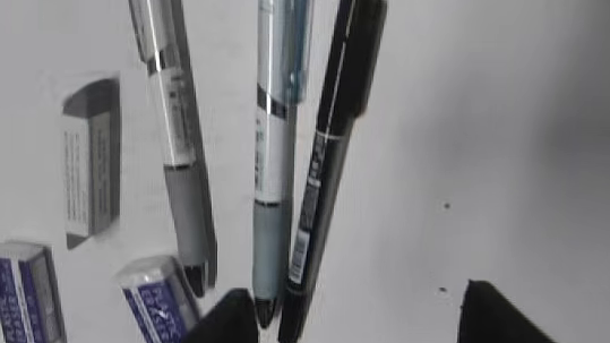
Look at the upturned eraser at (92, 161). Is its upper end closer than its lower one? yes
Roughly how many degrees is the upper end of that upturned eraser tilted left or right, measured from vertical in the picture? 1 degree right
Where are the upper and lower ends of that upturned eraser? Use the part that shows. (94, 72) and (90, 248)
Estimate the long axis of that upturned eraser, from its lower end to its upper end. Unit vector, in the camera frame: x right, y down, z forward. [0.16, -0.94, -0.31]
